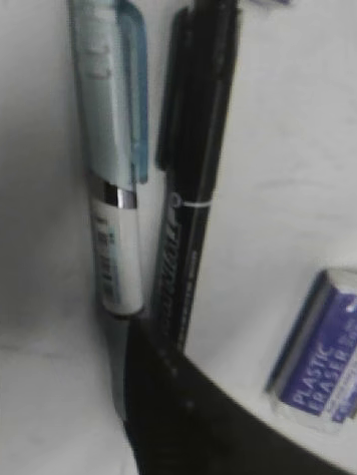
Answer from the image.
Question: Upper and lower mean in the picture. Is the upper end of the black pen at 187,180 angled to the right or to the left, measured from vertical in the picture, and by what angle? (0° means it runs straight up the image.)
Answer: Right by 7 deg

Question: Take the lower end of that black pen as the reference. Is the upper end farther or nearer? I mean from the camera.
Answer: Nearer

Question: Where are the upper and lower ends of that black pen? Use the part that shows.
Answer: 211,0 and 167,346

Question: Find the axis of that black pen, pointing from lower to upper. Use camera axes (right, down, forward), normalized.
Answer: (0.11, -0.91, -0.40)

